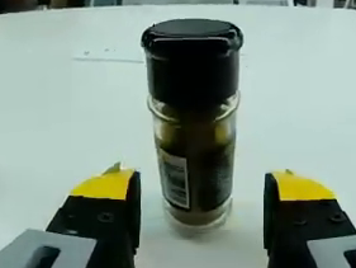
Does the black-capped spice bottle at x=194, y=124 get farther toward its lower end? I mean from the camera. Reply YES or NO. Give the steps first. Ends: lower x=201, y=228; upper x=189, y=19
Axis, upper to lower (right, down, forward): [0.07, 0.81, 0.58]
Result: YES
